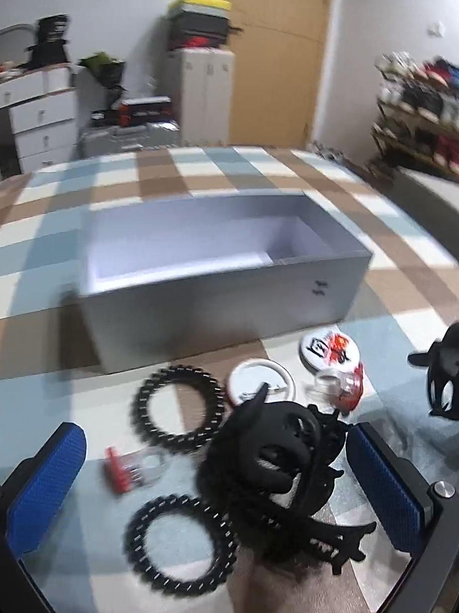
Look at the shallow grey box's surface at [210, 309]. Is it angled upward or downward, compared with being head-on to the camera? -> down
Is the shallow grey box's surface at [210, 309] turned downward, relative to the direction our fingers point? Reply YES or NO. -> YES
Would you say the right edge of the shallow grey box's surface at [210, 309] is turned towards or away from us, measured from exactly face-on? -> away
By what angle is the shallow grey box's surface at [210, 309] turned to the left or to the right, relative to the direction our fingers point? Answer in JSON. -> {"direction": "right", "degrees": 23}
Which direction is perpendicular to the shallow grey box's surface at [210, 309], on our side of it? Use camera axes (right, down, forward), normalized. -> [0.36, 0.66, -0.66]
